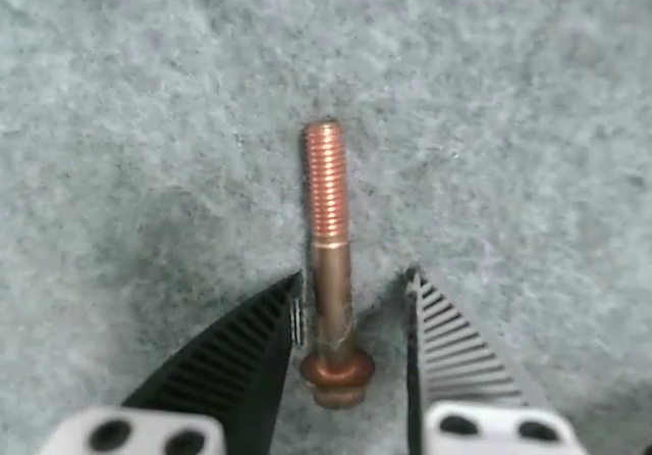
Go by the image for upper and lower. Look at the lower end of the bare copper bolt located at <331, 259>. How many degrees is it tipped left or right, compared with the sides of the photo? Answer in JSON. {"direction": "right", "degrees": 3}
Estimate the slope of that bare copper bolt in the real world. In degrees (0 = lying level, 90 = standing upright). 4 deg
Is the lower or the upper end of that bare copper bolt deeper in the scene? the lower end
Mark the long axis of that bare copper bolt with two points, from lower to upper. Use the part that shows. <340, 408> and <324, 121>
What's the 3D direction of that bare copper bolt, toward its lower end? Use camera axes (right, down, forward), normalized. [0.06, 0.95, 0.31]
